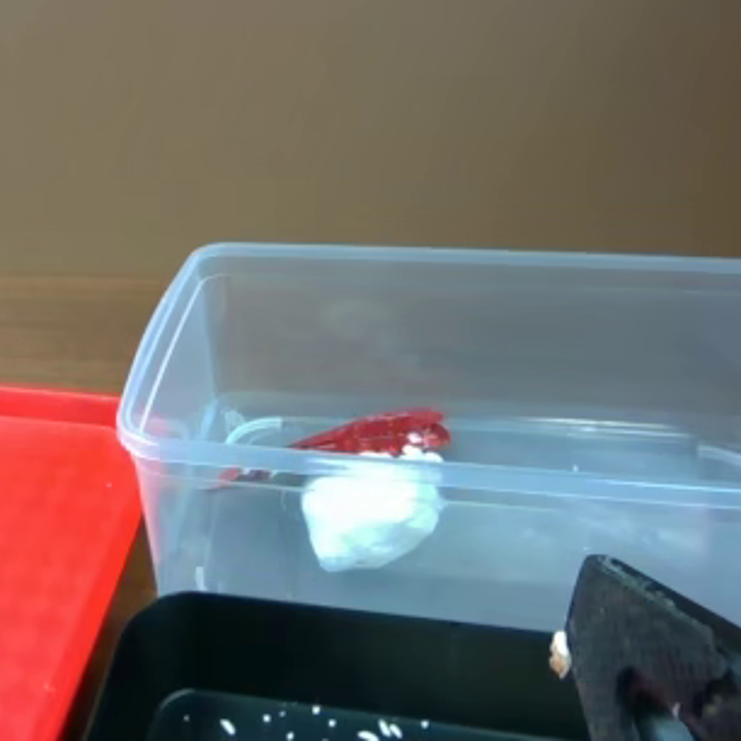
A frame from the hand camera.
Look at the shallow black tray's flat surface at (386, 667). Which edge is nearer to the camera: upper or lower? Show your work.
Normal (right, down, forward): (0.04, 0.44, -0.90)
Result: upper
